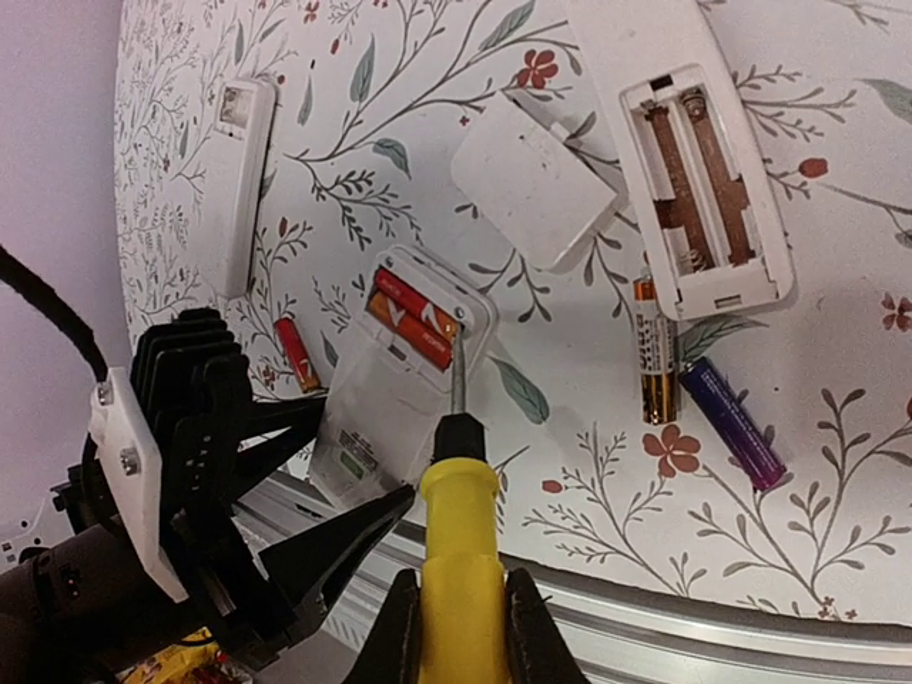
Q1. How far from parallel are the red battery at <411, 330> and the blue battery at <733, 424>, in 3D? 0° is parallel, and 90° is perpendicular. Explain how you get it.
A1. Ends: right <452, 361>; left <371, 298>
Axis, left to right (right, down, forward): [0.74, 0.56, -0.36]
Other ends: upper <689, 365>; lower <775, 484>
Other axis, lower to upper: [-0.58, -0.77, 0.27]
Result: 16 deg

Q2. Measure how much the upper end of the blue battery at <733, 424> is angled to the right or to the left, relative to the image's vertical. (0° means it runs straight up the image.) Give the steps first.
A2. Ends: upper <689, 365>; lower <775, 484>
Result: 36 deg left

